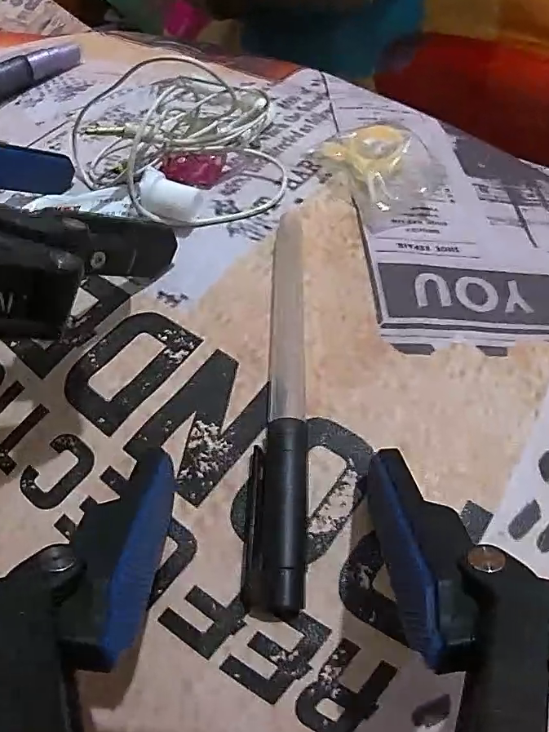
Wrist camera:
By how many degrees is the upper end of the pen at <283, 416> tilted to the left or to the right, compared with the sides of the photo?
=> Right by 3 deg
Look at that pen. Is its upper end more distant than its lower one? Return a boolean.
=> True
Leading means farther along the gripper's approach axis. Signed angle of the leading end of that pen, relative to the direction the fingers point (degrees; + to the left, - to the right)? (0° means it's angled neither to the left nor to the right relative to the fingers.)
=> -4
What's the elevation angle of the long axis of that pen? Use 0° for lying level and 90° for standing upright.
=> 4 deg
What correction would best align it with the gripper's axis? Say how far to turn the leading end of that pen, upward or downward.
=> Turn it down by 35 deg
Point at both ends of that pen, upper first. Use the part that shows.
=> <292, 213> and <272, 618>
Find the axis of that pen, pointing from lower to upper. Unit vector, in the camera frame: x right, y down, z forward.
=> [0.05, -0.80, 0.60]
